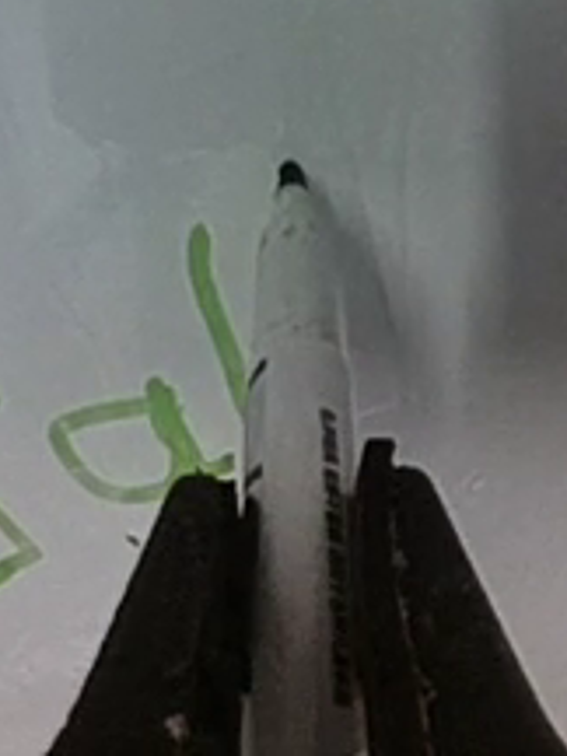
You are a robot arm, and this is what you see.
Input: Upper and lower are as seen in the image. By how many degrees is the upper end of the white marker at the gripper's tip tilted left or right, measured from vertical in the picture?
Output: 0°
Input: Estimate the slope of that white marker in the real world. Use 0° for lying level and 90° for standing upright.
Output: 41°
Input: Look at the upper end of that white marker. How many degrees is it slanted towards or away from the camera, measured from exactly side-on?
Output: Away by 63°
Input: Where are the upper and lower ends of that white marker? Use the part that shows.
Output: [299, 162] and [301, 754]
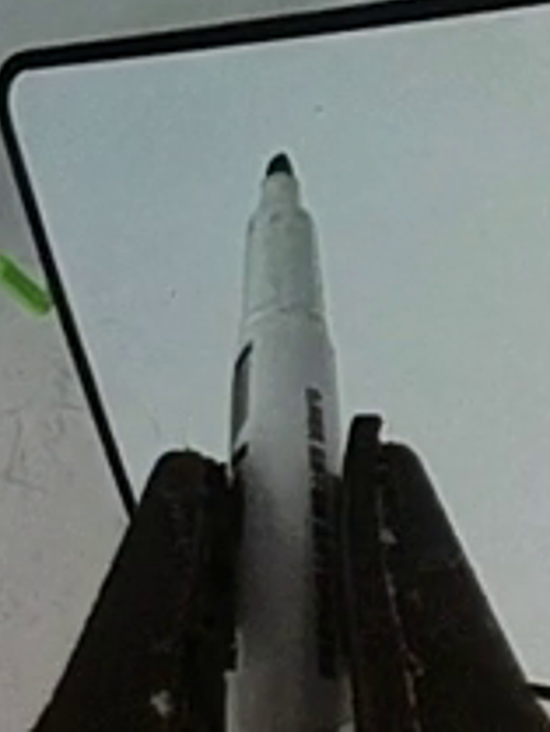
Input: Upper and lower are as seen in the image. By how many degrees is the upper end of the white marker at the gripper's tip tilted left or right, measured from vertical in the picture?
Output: 0°
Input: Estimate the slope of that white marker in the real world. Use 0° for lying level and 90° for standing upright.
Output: 17°
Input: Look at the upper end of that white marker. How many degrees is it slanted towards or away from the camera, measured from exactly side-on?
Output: Away by 54°
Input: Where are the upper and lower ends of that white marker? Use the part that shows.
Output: [282, 155] and [282, 730]
